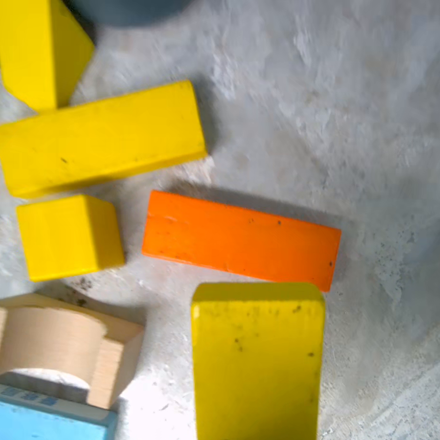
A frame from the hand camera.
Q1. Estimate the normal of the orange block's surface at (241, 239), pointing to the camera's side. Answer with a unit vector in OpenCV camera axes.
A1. (-0.05, -0.08, -1.00)

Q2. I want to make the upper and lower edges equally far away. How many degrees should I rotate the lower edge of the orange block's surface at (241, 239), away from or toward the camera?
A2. turn it 1° away from the camera

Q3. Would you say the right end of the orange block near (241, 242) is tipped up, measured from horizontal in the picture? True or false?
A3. false

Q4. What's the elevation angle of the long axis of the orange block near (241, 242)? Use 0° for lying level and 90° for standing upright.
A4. 0°

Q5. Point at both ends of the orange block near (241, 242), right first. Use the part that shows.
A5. (335, 264) and (146, 220)

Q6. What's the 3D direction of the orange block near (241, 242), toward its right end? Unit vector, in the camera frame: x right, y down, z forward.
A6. (0.98, 0.21, -0.07)

